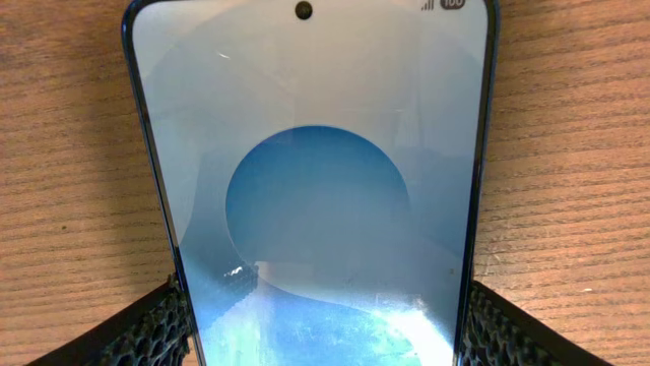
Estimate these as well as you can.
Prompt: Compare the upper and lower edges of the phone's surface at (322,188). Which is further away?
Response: the lower edge

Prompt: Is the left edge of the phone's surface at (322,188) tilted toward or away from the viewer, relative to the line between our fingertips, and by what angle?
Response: 2 degrees away from the viewer

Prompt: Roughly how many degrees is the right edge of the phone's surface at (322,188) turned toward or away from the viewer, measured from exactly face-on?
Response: 3 degrees toward the viewer

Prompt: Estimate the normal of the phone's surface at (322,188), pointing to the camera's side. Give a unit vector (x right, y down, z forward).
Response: x=-0.04, y=0.33, z=-0.94

